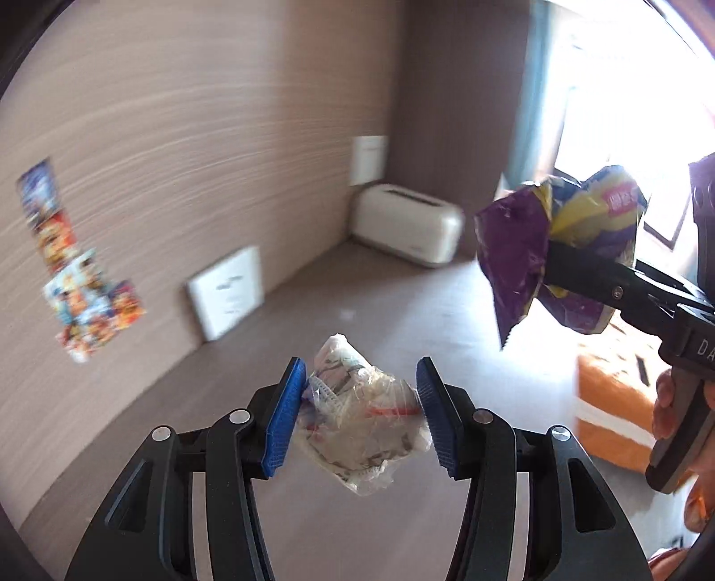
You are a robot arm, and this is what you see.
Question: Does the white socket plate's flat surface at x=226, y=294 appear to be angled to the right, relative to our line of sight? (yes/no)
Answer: yes

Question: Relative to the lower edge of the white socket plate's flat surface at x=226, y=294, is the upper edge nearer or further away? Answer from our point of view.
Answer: nearer

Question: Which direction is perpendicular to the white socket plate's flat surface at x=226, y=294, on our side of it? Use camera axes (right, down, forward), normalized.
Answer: (0.87, 0.36, -0.34)

